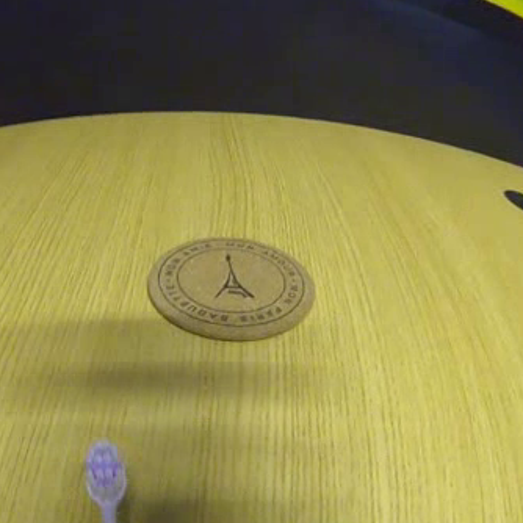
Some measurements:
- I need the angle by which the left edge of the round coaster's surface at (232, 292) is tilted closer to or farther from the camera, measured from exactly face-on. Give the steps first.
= Normal (right, down, forward): x=0.08, y=-0.79, z=-0.60
Result: 4° closer
